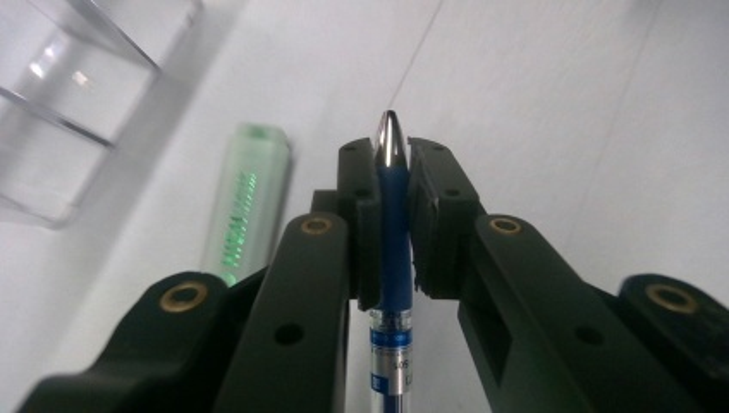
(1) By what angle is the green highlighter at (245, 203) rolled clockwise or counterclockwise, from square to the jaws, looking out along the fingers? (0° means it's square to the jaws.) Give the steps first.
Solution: Ends: upper (263, 123); lower (228, 284)
Axis, lower to upper (right, down, forward): (0.17, -0.98, 0.14)
Fingers: (0.00, -0.30, 0.95)
Result: Clockwise by 11°.
